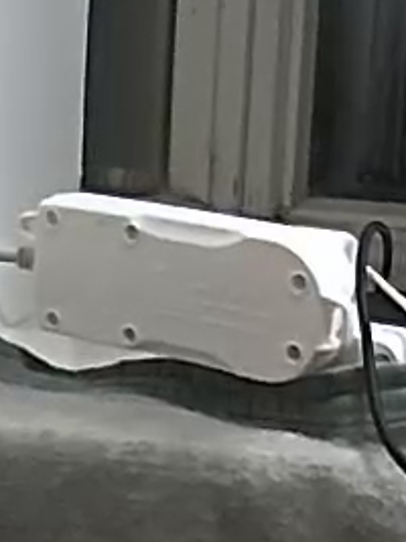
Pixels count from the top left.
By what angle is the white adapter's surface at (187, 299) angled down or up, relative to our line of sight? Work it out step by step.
Normal (right, down, forward): (-0.54, 0.18, -0.82)
Result: Down by 14°
